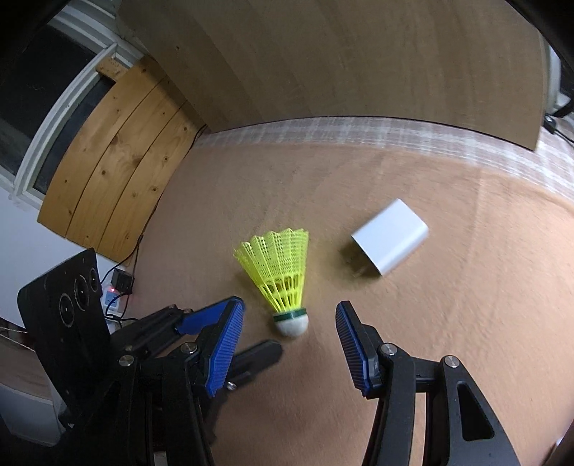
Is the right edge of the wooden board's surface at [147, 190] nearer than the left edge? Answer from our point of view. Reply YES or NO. NO
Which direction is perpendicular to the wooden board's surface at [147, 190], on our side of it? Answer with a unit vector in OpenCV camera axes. (0.70, 0.22, -0.68)
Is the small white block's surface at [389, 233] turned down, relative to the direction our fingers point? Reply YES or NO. NO
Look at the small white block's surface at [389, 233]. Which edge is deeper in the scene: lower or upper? Upper
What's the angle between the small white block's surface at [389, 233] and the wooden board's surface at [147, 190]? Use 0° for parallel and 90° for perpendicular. 83 degrees
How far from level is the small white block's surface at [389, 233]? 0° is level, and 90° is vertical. 3 degrees
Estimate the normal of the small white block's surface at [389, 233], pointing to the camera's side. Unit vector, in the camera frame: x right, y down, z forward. (-0.48, -0.38, -0.79)
